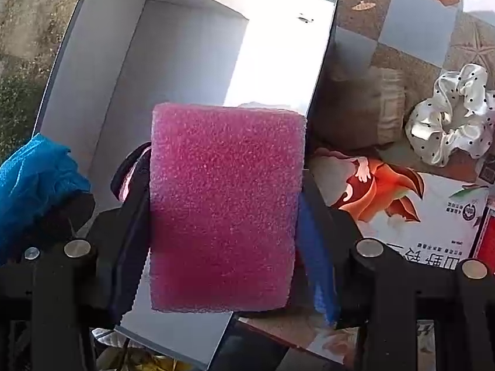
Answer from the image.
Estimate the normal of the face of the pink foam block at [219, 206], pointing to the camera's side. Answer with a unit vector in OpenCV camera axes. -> x=0.13, y=0.22, z=-0.97
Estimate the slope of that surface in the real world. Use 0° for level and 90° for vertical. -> 21°
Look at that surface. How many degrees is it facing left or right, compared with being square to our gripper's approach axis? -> 4° right
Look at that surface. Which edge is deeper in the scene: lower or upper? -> Lower
